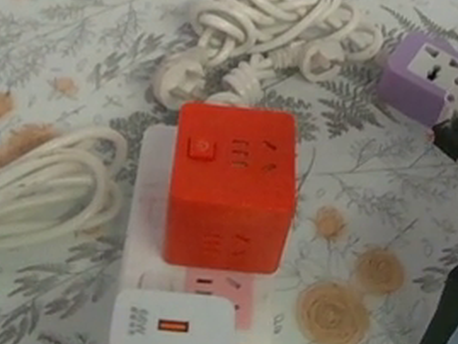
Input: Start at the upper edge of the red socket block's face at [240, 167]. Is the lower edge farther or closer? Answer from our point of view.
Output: Closer.
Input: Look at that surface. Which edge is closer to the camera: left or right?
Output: Left.
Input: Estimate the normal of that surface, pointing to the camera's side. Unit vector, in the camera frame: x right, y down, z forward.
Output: x=0.10, y=-0.57, z=-0.81
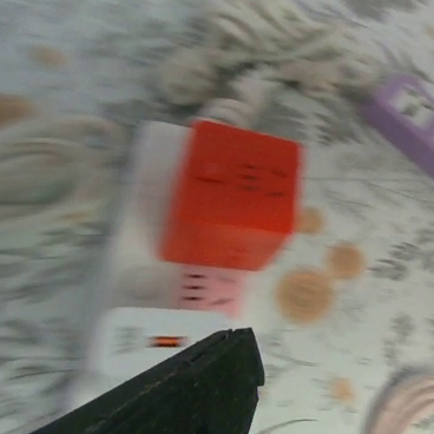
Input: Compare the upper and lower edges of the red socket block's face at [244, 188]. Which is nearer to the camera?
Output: Lower.
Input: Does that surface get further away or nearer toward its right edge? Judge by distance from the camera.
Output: Further away.
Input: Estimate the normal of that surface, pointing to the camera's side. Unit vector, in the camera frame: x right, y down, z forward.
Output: x=0.19, y=-0.37, z=-0.91
